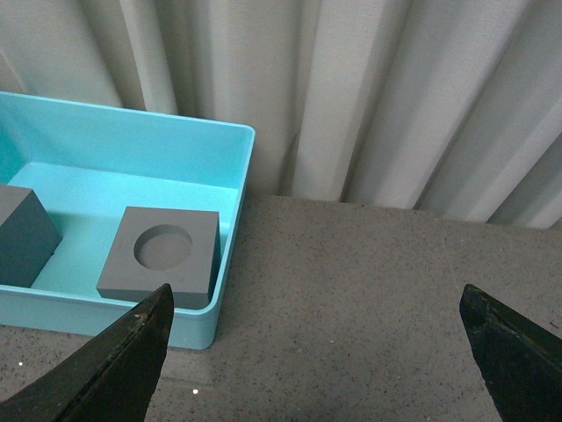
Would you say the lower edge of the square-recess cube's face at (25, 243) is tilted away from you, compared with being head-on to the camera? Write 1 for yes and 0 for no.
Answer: 1
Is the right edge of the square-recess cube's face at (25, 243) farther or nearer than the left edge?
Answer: farther
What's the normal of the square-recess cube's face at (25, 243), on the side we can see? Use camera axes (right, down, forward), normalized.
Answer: x=0.99, y=0.15, z=-0.01
